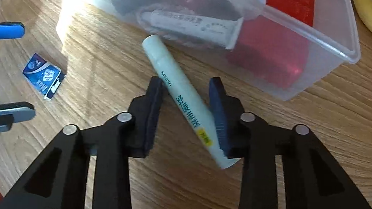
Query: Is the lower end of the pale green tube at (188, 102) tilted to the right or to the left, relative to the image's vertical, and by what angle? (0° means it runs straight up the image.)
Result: 31 degrees right
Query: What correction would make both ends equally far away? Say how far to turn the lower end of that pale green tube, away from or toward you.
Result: turn it 15 degrees away from me
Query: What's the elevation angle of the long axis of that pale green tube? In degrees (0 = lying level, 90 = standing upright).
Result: 1 degree
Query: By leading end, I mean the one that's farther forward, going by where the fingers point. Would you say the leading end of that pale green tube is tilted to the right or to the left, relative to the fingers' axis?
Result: left
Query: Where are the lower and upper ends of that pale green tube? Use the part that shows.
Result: (228, 167) and (150, 35)
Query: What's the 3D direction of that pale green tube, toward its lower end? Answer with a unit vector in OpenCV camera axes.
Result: [0.48, 0.85, -0.21]
